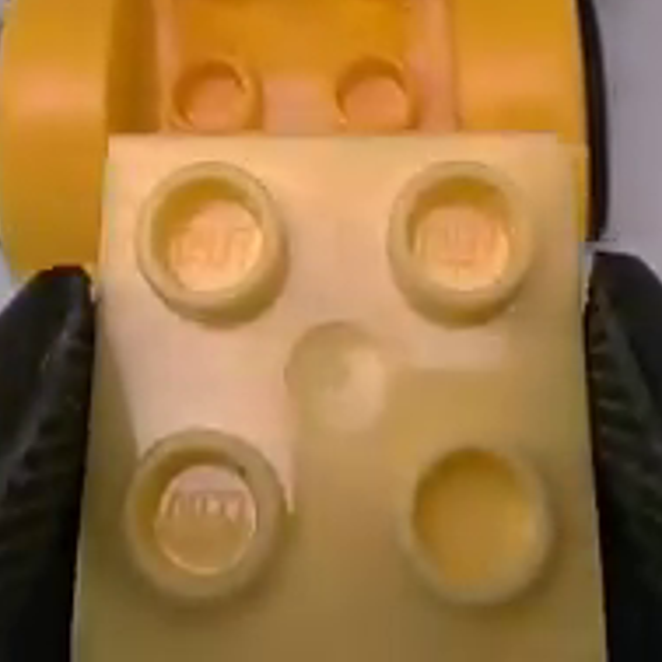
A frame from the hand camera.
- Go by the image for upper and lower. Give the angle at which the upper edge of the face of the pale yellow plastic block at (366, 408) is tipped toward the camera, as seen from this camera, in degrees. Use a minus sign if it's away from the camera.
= -2
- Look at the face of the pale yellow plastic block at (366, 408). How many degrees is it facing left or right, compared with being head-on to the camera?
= left by 2 deg
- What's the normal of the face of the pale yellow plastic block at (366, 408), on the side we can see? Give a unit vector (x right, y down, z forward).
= x=-0.06, y=-0.08, z=-0.99
